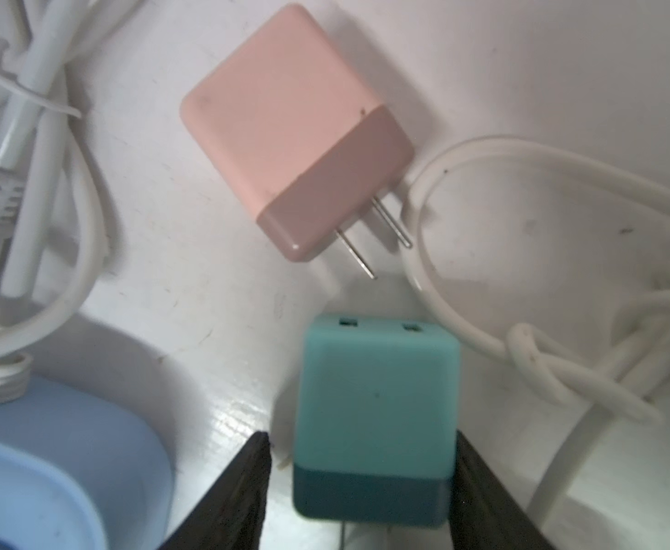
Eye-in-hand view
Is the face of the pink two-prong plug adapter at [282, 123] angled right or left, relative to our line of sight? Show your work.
Normal (right, down, forward): (-0.14, 0.02, -0.99)
Result: left
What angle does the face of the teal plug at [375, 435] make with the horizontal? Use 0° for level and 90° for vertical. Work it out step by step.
Normal (right, down, forward): (-0.08, 0.00, -1.00)
Up: (-0.06, 0.08, -1.00)
Result: 4 degrees
